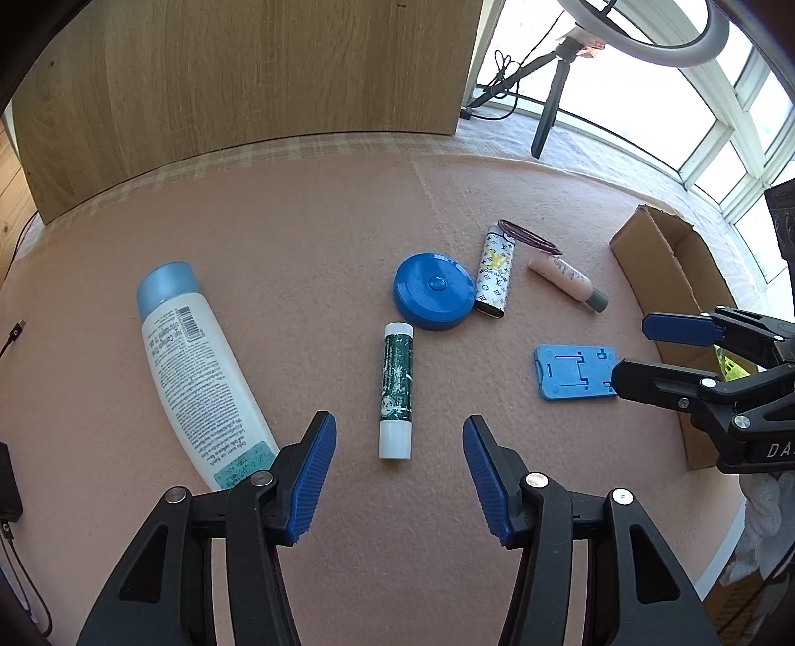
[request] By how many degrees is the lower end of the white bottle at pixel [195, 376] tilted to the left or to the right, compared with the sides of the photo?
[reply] to the right by 23 deg
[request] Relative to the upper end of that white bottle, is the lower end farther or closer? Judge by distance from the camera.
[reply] closer
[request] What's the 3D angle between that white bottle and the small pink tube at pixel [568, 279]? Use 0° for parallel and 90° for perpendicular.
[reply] 26 deg
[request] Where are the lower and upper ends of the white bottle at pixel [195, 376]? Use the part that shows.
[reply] [249, 478] and [158, 267]
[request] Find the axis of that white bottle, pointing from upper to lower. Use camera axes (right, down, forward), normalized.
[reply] [0.58, 0.78, -0.22]
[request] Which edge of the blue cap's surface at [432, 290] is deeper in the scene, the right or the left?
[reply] the right edge
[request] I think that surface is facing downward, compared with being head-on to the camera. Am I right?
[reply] no
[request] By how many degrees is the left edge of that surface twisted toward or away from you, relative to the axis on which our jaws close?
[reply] toward me by 8 deg
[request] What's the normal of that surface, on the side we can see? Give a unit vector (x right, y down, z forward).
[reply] [0.15, -0.43, -0.89]
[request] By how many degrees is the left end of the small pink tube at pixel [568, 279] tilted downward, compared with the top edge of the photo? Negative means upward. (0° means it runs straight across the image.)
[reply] -35
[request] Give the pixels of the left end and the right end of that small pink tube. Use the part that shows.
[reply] [529, 253] and [605, 307]
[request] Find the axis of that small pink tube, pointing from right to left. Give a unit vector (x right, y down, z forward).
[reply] [-0.87, -0.48, 0.06]
